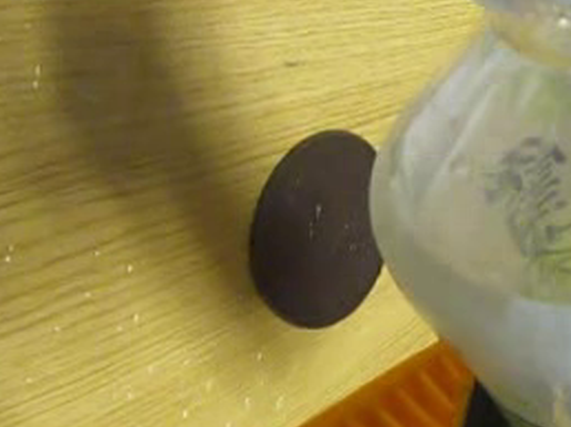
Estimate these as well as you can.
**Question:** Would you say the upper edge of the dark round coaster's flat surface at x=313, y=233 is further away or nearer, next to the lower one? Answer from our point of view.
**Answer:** Nearer.

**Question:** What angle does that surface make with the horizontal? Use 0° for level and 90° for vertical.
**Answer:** 0°.

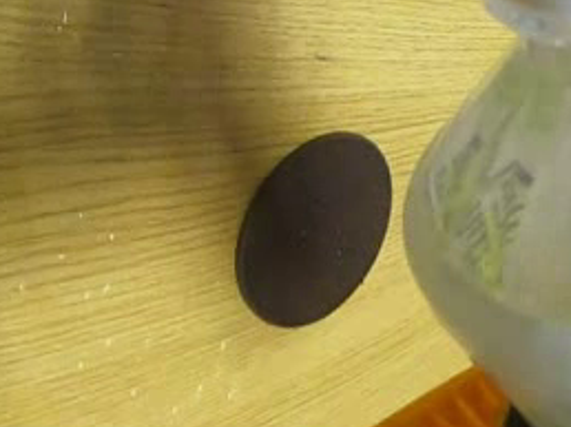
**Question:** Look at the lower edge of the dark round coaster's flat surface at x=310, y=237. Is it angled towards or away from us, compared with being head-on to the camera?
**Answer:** Away from us.

